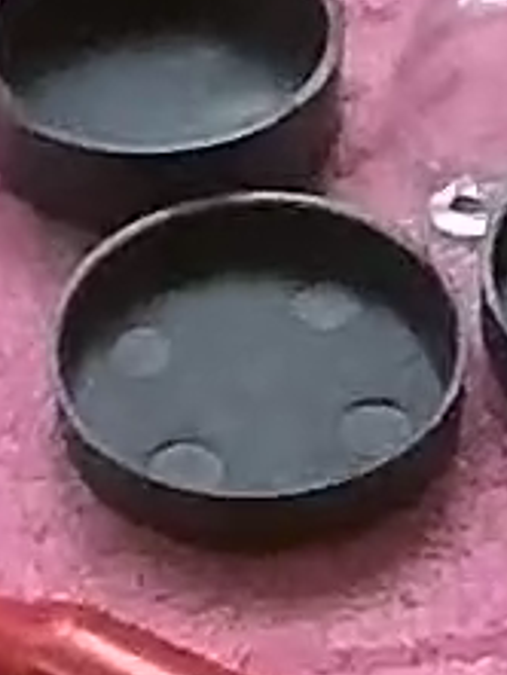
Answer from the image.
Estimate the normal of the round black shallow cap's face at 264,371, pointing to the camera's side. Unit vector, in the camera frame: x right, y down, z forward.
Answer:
x=-0.03, y=-0.67, z=-0.74
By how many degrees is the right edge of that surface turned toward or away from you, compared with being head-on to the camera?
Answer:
toward by 2°
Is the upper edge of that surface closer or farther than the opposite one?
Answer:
farther
